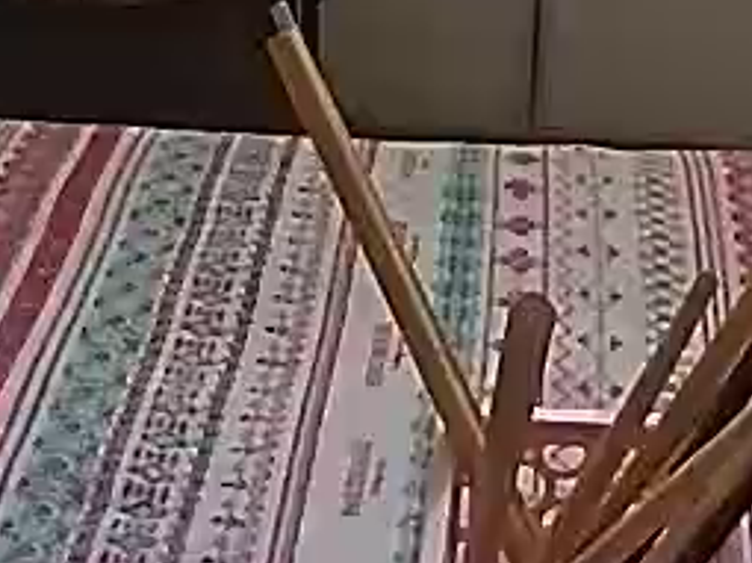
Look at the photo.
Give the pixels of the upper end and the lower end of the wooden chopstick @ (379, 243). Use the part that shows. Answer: (271, 16) and (486, 470)
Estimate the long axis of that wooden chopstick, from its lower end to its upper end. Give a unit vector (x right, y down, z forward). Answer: [-0.43, -0.90, -0.07]
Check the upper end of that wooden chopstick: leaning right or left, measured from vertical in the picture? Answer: left
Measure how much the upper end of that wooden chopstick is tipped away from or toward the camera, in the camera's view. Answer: toward by 3 deg
